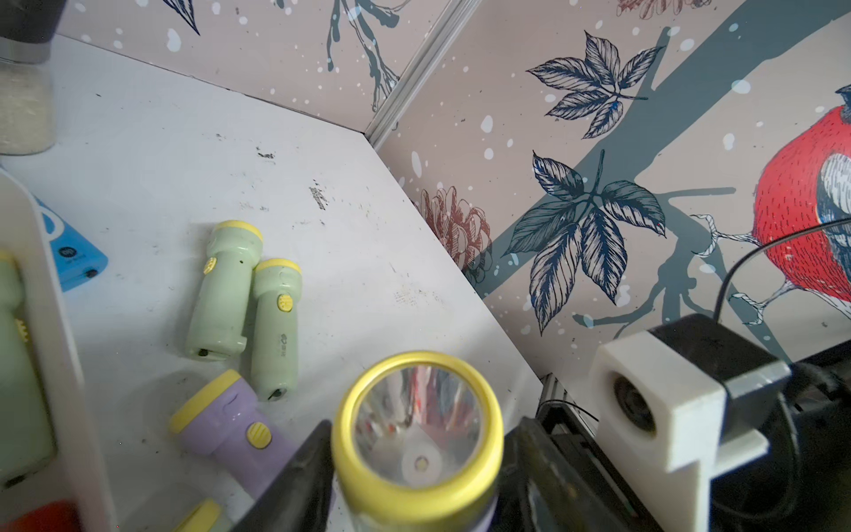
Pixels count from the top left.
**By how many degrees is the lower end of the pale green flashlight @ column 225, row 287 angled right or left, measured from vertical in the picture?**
12 degrees left

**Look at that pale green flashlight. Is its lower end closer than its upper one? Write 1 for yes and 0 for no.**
1

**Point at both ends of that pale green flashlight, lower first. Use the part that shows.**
column 210, row 359 and column 239, row 220

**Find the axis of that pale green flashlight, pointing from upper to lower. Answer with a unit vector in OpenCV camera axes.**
(0.20, 0.80, -0.56)

